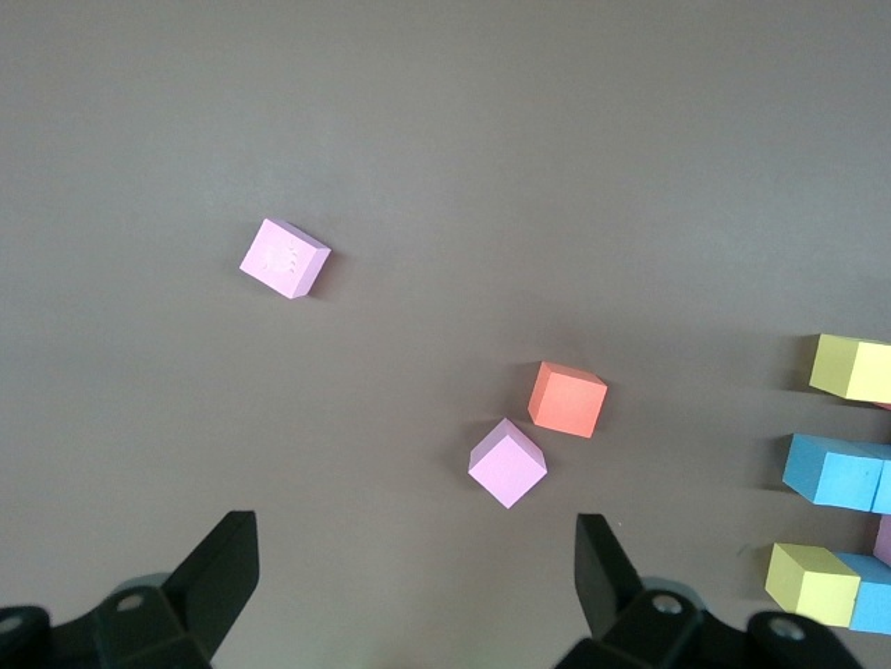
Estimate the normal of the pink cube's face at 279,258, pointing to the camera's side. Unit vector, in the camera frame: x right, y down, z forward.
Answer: [-0.06, 0.16, -0.98]
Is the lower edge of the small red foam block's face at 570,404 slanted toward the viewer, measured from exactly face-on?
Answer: No
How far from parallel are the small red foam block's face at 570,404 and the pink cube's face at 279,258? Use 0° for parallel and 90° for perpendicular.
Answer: 2°
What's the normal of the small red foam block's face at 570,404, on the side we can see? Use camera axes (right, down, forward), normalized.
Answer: [-0.03, 0.16, -0.99]
